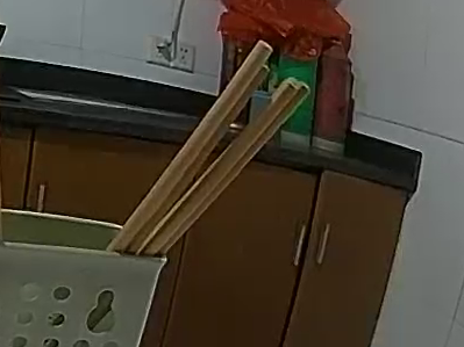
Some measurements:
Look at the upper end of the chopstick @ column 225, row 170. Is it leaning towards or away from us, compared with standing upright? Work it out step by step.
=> Ends: upper column 301, row 81; lower column 145, row 257
Axis, lower to upper (right, down, forward): x=0.68, y=-0.71, z=-0.19
Up: x=0.22, y=-0.97, z=-0.08
Result: Towards.
